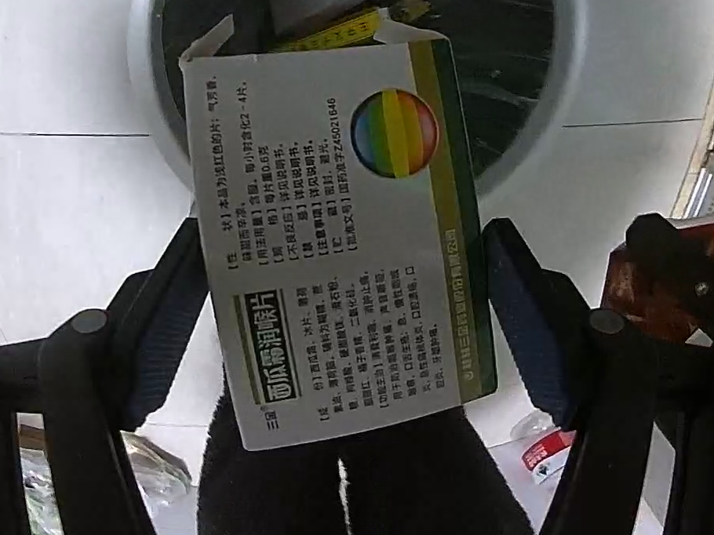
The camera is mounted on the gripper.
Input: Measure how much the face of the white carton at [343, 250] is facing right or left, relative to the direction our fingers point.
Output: 12 deg right.
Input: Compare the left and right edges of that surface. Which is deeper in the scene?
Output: Right.
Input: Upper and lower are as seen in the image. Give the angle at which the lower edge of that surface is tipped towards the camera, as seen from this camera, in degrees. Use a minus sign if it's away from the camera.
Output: -6
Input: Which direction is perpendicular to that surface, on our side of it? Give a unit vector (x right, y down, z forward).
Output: x=0.22, y=0.13, z=-0.97
